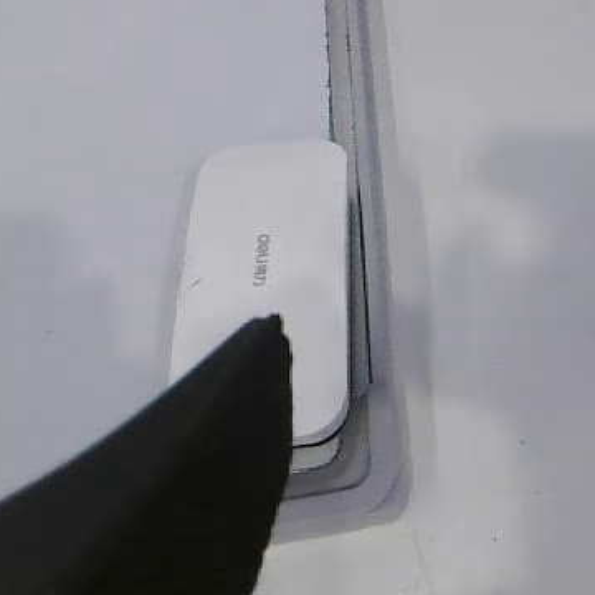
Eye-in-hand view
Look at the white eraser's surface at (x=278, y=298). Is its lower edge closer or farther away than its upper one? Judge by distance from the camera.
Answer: closer
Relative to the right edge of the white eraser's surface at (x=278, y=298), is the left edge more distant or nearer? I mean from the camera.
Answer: more distant
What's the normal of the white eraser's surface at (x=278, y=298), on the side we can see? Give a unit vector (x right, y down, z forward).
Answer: [-0.12, -0.46, -0.88]
